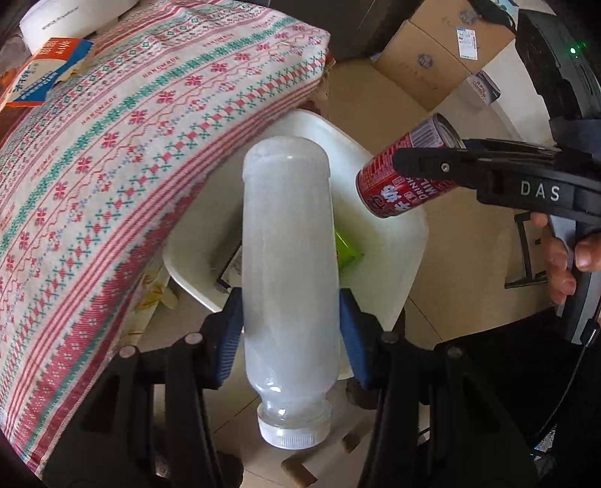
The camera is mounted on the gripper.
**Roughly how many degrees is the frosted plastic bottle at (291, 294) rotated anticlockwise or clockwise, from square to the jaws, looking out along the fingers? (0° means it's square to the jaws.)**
anticlockwise by 1°

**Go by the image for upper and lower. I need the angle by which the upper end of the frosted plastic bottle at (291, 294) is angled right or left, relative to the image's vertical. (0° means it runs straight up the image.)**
left by 1°

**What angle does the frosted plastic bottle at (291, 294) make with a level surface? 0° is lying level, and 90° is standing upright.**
1°

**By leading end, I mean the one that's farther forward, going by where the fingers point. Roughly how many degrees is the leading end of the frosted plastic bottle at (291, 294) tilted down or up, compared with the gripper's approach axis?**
up by 61°

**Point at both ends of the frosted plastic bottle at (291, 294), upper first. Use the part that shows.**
(288, 136) and (294, 450)

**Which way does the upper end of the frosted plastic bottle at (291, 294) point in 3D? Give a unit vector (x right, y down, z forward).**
(-0.03, -0.98, 0.21)

